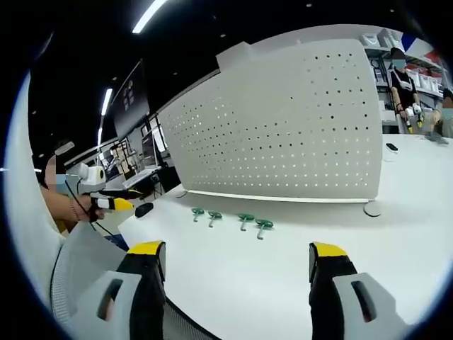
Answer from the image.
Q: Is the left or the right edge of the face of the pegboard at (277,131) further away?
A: The left edge
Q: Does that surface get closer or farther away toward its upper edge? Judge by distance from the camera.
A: Closer
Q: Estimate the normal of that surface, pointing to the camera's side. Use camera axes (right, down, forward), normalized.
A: (-0.58, 0.40, -0.71)
